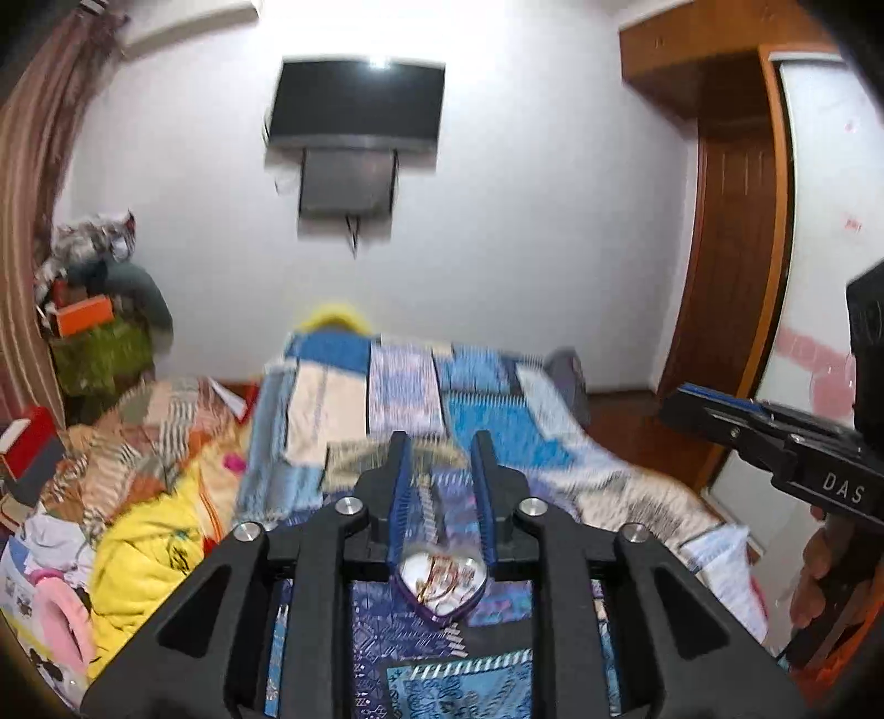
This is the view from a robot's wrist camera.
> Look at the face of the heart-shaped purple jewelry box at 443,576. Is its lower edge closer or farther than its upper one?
closer
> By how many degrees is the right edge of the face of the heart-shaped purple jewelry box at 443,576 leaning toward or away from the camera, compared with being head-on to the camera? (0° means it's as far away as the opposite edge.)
7 degrees away
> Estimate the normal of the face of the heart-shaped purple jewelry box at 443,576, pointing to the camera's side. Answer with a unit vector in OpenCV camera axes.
[0.09, -0.94, -0.33]
